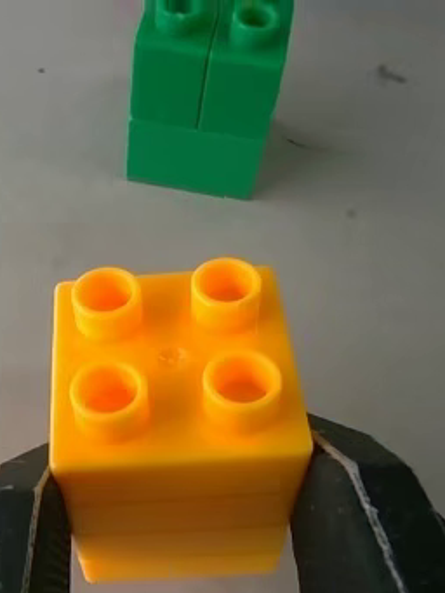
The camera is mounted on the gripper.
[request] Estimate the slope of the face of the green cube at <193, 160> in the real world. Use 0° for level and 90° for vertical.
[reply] 78°
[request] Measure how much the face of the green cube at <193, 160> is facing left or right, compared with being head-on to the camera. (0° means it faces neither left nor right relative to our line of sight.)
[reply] left by 7°
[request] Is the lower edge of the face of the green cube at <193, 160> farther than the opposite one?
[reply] yes
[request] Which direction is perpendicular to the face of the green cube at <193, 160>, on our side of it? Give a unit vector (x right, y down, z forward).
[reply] [-0.09, 0.66, -0.75]
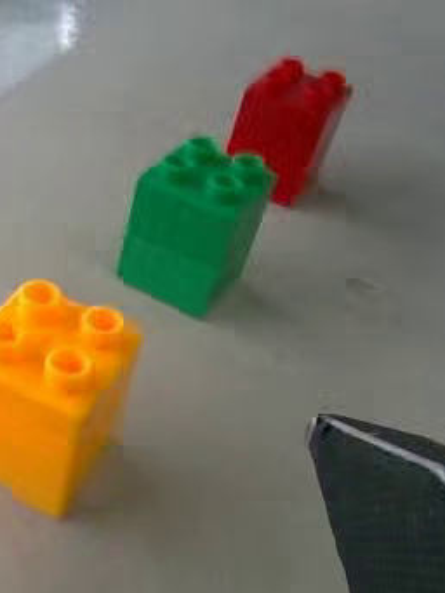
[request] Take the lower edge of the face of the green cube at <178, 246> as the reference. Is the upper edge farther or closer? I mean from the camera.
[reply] closer
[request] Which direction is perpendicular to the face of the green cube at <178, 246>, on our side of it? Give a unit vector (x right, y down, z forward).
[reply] [-0.32, 0.40, -0.86]
